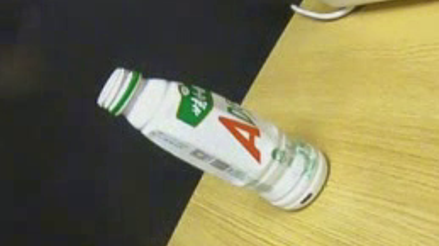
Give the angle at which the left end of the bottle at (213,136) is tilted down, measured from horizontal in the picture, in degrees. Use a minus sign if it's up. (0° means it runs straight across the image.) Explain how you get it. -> Ends: left (104,84); right (319,194)
Result: -27
